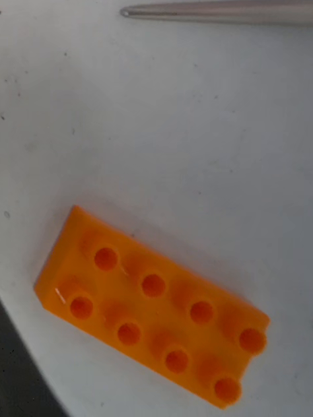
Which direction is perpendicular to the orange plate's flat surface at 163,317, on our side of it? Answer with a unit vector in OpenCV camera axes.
x=0.49, y=0.29, z=-0.82
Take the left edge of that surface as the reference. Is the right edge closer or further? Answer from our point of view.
Further.
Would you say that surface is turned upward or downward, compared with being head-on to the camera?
Down.
